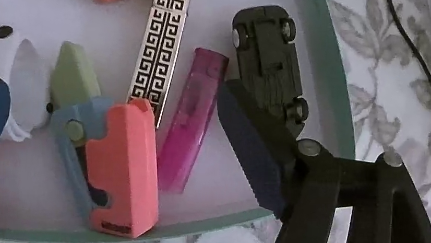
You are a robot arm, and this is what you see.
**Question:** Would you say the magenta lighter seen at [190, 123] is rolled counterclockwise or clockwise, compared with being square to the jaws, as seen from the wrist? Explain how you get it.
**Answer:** Ends: upper [211, 50]; lower [164, 194]
Axis, lower to upper (right, down, forward): x=0.27, y=-0.96, z=0.06
Fingers: x=-0.29, y=-0.60, z=0.74
Result: Clockwise

